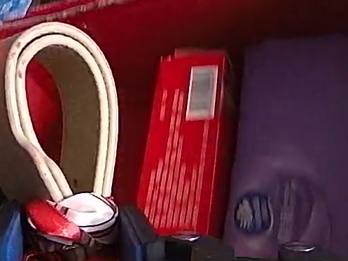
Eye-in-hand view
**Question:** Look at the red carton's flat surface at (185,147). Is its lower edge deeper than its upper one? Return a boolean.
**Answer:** false

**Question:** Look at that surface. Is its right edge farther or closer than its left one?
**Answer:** closer

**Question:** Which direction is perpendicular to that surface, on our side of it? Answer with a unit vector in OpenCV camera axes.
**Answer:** [-0.32, -0.50, -0.80]

